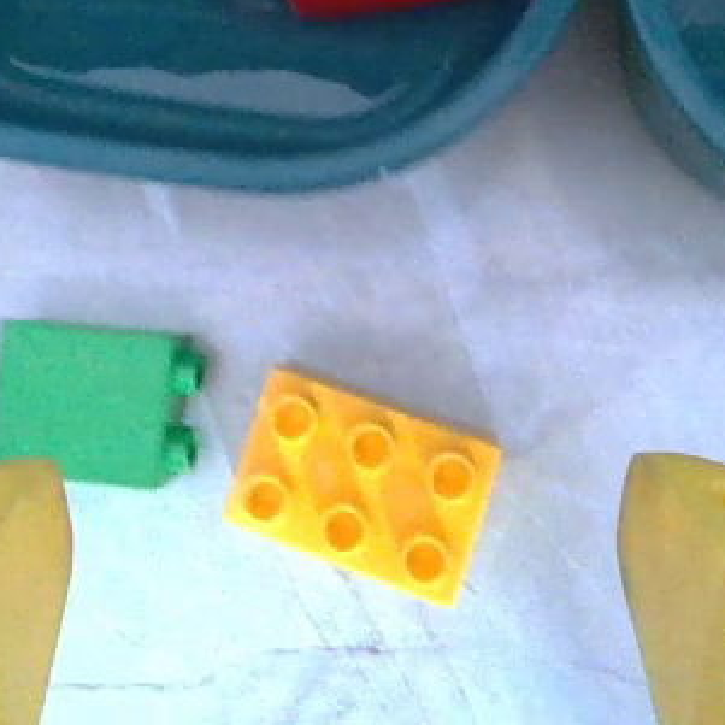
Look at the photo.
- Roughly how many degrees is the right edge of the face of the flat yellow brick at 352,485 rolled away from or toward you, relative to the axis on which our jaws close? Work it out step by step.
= Normal (right, down, forward): (-0.07, 0.02, -1.00)
Line between the fingertips: (1.00, -0.01, 0.02)
Result: 5 deg toward me
